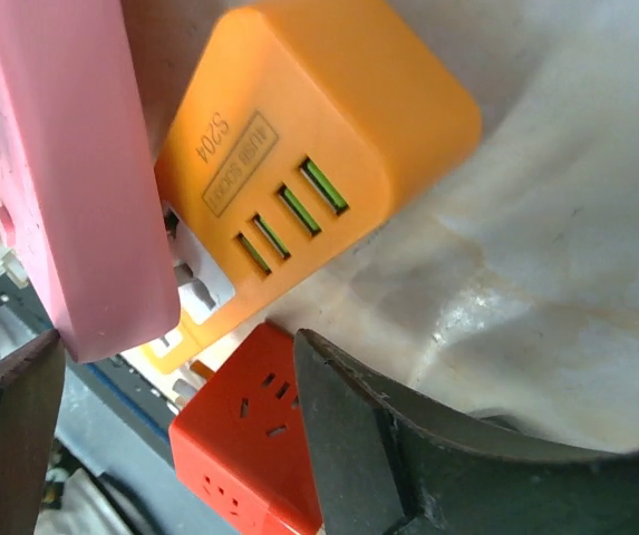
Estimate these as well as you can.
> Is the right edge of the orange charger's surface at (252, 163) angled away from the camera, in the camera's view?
No
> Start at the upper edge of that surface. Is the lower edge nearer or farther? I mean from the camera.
Farther
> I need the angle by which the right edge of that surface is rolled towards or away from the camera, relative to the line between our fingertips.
Towards the camera by 47 degrees
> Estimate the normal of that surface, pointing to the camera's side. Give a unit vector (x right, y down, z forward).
[-0.58, 0.50, -0.64]
